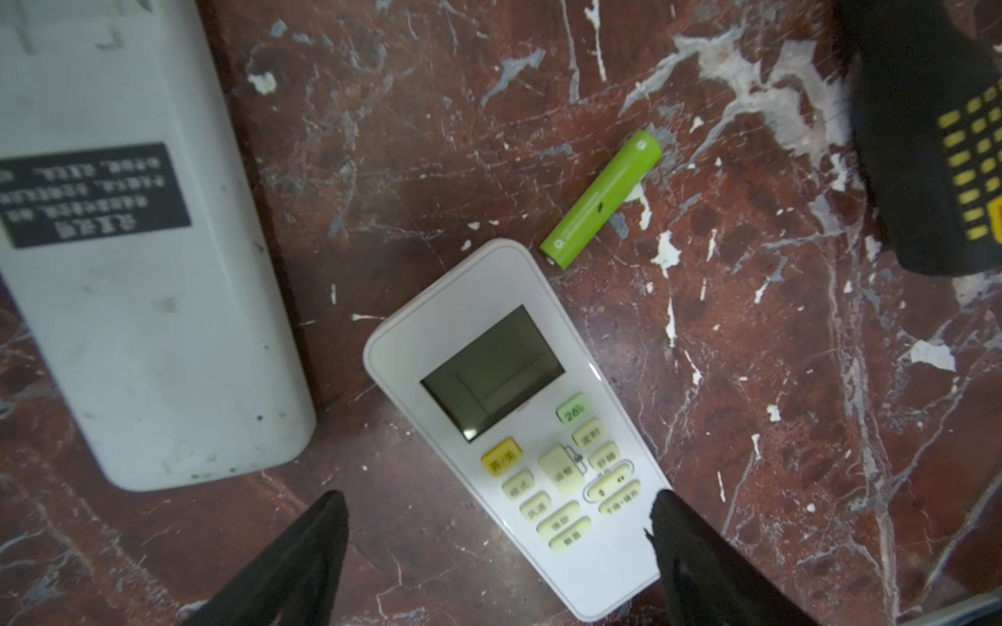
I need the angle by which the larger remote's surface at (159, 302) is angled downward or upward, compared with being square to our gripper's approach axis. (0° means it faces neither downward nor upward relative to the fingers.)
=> 12° upward
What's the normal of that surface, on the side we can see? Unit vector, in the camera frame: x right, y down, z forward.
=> x=0.15, y=0.26, z=-0.95
